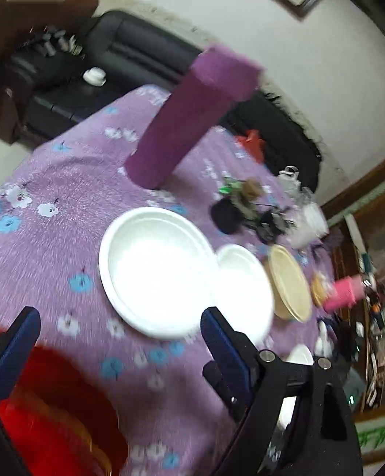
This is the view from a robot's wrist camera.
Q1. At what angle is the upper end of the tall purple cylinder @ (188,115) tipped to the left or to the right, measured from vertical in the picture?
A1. 40 degrees right

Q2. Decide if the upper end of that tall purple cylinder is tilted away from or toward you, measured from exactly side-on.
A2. toward

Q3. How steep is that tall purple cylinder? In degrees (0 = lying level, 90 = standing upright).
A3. 89 degrees

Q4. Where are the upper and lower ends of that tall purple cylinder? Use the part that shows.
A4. (243,53) and (134,183)

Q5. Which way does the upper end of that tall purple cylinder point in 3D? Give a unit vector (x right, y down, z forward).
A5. x=0.64, y=-0.40, z=-0.66

